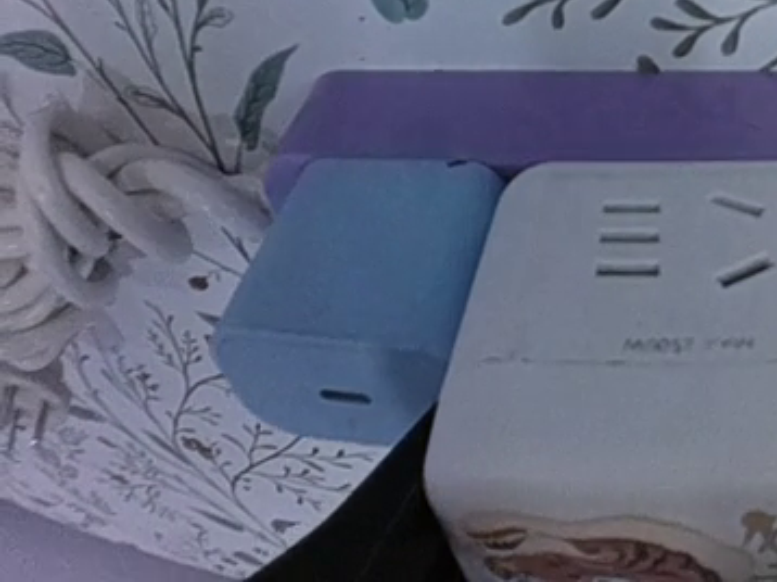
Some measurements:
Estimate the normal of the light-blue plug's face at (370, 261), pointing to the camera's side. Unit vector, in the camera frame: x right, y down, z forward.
(-0.25, -0.66, -0.71)
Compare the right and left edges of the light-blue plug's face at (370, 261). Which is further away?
Left
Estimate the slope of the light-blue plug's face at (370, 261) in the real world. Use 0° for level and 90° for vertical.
89°
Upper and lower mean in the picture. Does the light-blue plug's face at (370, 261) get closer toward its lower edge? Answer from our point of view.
Yes
